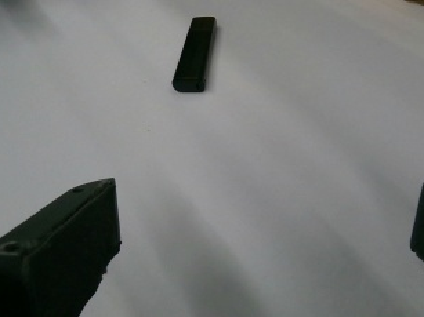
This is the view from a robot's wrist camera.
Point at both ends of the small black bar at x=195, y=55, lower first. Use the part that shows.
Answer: x=186, y=93 and x=205, y=14
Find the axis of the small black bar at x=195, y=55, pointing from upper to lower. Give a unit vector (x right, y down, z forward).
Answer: (-0.13, 0.85, -0.52)
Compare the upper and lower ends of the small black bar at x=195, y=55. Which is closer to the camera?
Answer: lower
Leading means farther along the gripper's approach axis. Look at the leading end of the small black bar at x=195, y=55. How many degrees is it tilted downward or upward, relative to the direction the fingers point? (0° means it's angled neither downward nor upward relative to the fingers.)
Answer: up by 42°
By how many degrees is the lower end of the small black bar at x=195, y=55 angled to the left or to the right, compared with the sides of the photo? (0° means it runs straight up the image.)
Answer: left by 14°
